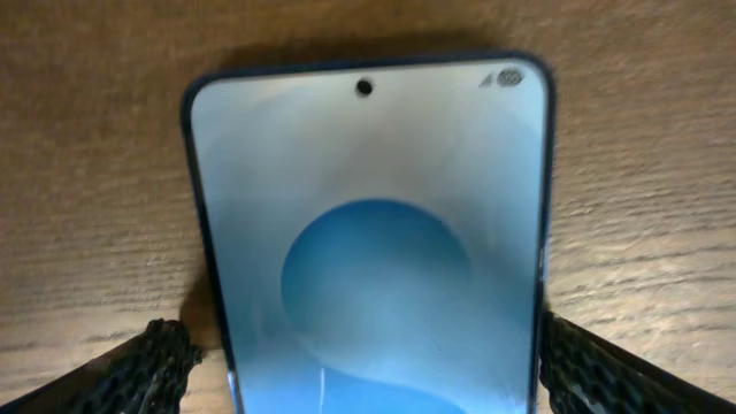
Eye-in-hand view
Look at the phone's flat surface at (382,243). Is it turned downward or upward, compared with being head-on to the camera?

down

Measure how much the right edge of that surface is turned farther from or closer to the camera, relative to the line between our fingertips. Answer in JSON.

{"direction": "closer", "degrees": 1}

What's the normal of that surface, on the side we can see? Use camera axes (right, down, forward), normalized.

[-0.02, 0.24, -0.97]

